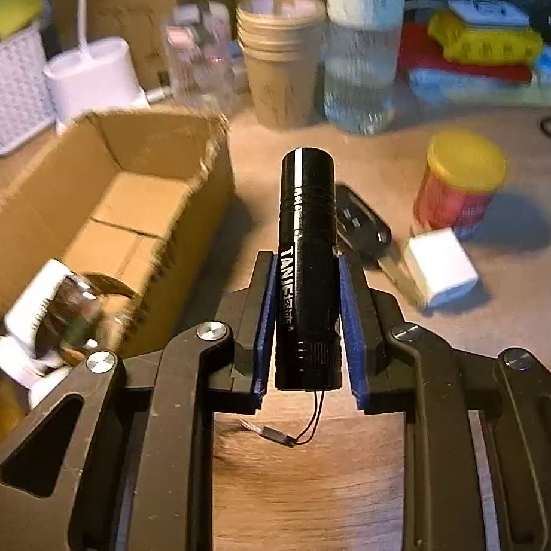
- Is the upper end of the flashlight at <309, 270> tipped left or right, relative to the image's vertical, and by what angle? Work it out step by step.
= Ends: upper <313, 148>; lower <305, 391>
Result: Right by 2 deg.
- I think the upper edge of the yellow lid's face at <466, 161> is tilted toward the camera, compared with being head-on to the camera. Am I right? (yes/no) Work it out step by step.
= Normal (right, down, forward): x=-0.08, y=-0.46, z=-0.89
Result: No.
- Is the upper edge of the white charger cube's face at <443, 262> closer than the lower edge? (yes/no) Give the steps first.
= Normal (right, down, forward): x=-0.08, y=-0.48, z=-0.87
Result: No.
